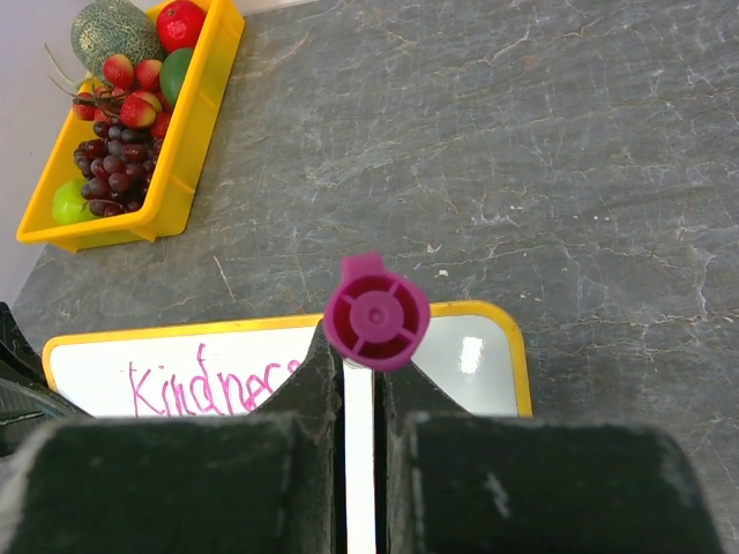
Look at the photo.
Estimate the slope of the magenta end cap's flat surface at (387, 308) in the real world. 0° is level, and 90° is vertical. 33 deg
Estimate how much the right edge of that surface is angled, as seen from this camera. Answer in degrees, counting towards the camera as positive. 2
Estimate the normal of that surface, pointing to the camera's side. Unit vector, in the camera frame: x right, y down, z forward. (-0.08, 0.04, -1.00)
